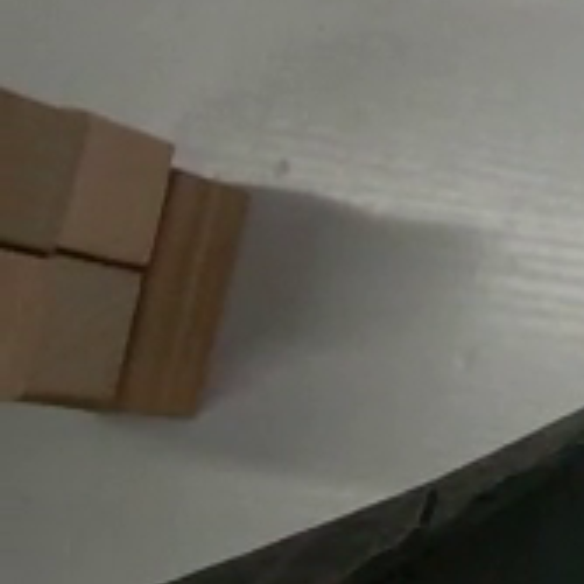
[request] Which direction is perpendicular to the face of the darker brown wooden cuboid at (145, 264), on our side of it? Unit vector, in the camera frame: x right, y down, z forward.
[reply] x=0.86, y=0.14, z=-0.49
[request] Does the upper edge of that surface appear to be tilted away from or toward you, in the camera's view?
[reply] Toward me.
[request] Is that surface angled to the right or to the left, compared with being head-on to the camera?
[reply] To the right.
